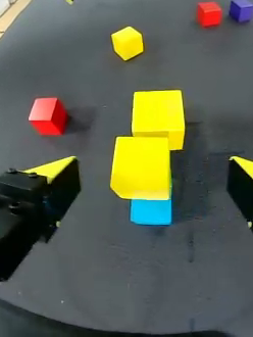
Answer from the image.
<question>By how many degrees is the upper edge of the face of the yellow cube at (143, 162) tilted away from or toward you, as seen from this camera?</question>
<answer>19° away</answer>
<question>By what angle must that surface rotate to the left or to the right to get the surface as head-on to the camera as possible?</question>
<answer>Turn it 6° right</answer>
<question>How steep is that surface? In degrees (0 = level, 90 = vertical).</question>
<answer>2°</answer>
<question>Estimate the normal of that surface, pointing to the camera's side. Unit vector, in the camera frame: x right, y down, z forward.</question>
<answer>(-0.17, -0.29, -0.94)</answer>
